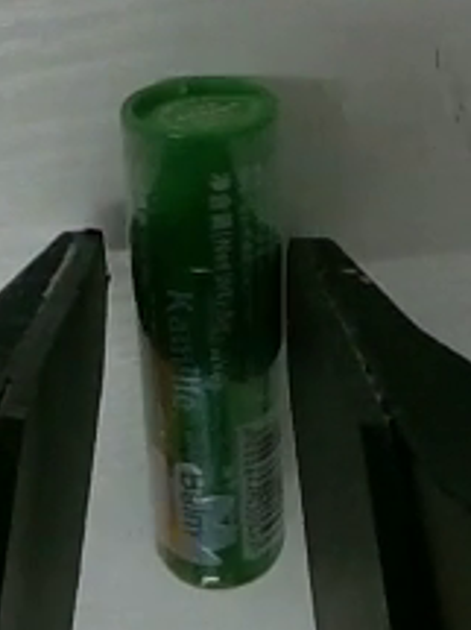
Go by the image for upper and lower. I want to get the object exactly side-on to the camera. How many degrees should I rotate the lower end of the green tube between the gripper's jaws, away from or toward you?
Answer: turn it 30° toward me
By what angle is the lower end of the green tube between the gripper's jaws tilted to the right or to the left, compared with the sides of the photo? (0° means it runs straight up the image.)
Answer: 5° right
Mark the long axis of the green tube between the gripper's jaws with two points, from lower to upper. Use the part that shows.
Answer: (232, 587) and (189, 77)
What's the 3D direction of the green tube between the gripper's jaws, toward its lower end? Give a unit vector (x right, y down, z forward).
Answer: x=0.07, y=0.88, z=0.48
